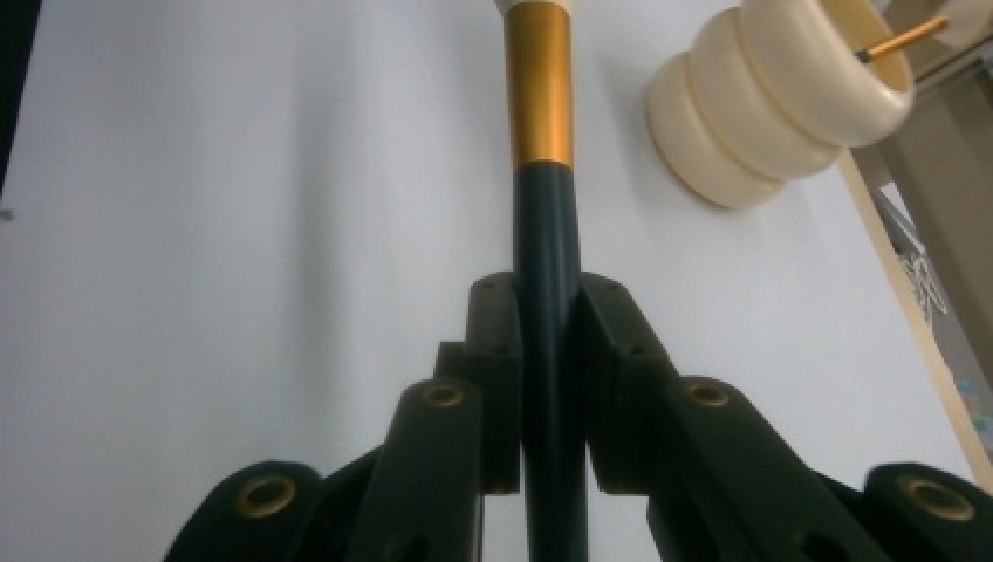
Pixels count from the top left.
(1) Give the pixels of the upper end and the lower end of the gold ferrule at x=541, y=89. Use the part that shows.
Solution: x=537, y=1 and x=544, y=169
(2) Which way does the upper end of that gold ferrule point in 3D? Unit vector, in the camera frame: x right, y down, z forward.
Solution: [-0.03, -0.99, 0.12]
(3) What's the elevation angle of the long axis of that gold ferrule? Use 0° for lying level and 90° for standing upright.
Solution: 14°
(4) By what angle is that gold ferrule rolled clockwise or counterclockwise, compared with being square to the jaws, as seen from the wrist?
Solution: 2° counterclockwise
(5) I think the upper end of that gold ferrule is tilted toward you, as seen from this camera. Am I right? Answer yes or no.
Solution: no
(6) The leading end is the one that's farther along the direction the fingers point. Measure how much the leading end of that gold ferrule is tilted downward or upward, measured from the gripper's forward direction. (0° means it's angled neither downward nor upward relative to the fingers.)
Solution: 65° upward
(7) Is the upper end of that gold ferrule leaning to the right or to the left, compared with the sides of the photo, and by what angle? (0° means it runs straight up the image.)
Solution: 2° to the left
